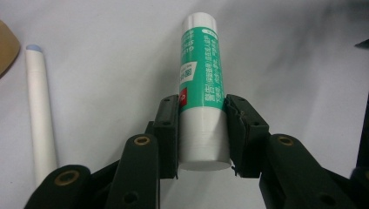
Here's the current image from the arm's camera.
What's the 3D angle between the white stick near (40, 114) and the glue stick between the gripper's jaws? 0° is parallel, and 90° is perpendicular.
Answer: 22°
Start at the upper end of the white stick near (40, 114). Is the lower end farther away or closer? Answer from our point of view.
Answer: Closer
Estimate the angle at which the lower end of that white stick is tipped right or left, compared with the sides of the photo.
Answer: 6° right
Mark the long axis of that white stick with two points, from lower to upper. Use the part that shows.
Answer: (47, 183) and (33, 45)
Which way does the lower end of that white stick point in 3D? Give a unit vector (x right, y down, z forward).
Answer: (0.33, 0.89, -0.31)
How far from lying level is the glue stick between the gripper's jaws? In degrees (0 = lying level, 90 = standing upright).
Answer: 3°
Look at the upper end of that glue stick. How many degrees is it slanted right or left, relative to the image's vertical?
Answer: 1° left
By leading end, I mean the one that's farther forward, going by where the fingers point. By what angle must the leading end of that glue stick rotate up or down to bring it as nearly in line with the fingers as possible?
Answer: Turn it 47° down
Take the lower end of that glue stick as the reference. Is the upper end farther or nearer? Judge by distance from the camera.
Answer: Farther
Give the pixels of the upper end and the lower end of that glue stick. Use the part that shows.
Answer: (200, 12) and (202, 170)
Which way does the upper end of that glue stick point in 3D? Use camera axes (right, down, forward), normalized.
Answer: (0.03, -0.90, 0.43)
